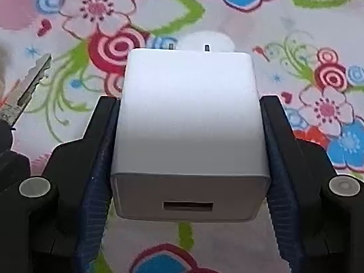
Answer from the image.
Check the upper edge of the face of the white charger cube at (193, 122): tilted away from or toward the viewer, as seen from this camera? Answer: Away
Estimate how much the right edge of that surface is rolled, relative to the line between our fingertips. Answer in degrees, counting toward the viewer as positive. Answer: 1
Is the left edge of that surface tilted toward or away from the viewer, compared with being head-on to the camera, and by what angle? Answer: 1° away
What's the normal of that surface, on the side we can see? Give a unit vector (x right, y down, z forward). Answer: (-0.03, -0.53, -0.85)
